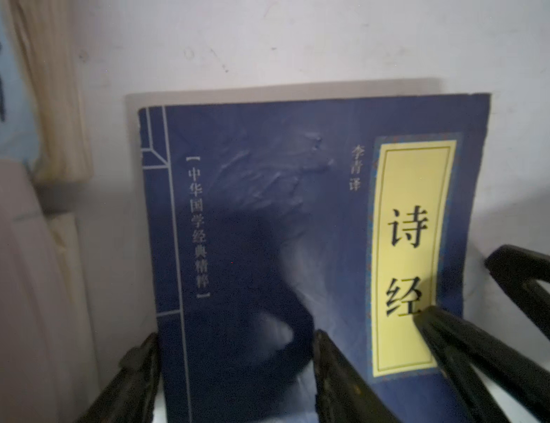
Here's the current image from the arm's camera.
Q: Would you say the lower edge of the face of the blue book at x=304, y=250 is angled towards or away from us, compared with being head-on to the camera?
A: away from us
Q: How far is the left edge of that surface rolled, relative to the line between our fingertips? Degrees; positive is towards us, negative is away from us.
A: 8
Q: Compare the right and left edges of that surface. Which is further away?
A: the right edge
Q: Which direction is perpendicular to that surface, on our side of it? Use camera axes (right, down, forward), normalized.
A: x=0.31, y=0.13, z=-0.94
